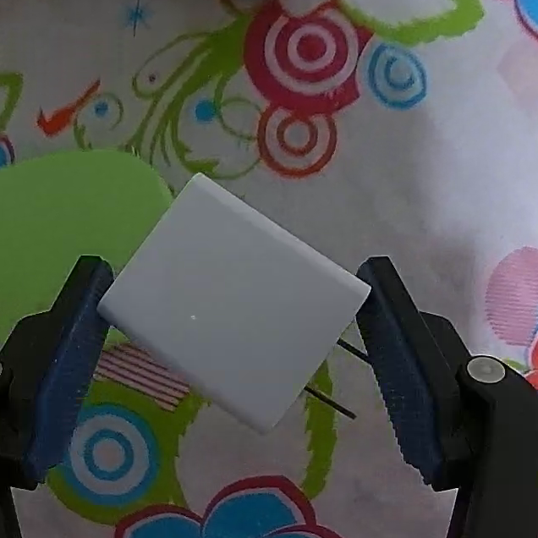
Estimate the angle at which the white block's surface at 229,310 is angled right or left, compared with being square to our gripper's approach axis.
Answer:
3° left
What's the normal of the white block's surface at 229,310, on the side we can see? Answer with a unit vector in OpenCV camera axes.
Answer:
x=0.02, y=-0.09, z=-1.00
